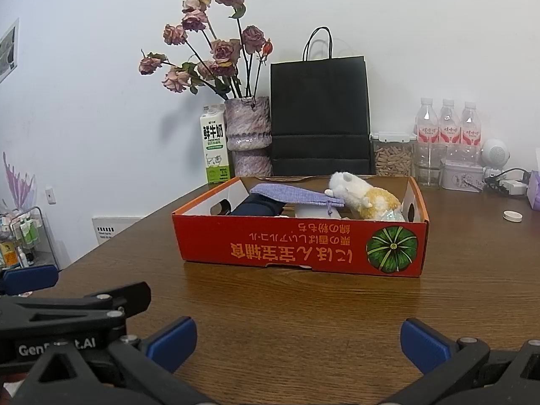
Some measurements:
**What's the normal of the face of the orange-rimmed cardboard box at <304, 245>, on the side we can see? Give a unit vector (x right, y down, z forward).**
x=-0.32, y=0.35, z=-0.88

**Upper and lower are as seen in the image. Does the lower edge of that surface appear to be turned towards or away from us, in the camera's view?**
Away

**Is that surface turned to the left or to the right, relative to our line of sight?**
Left

